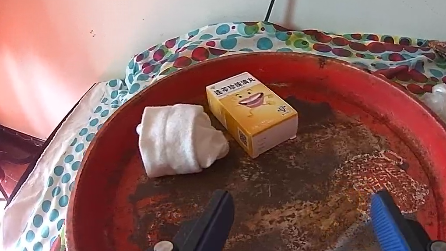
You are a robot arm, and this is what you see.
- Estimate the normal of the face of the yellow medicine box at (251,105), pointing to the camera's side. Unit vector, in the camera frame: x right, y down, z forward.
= x=-0.11, y=-0.73, z=-0.67
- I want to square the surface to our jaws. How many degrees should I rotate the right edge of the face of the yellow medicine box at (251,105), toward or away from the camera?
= Turn it toward the camera by 4 deg
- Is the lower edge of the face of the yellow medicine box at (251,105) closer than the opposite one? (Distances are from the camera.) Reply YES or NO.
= YES
